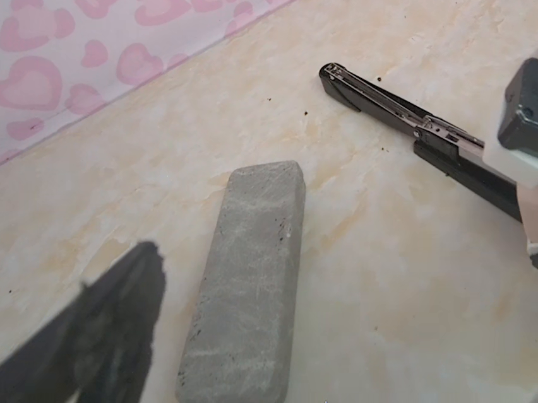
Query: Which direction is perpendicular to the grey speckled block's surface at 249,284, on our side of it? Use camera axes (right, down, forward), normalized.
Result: [-0.32, -0.55, -0.77]
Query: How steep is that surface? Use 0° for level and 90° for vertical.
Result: 1°
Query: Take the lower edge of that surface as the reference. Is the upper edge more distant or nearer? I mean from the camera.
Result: more distant
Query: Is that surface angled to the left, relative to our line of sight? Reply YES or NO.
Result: YES
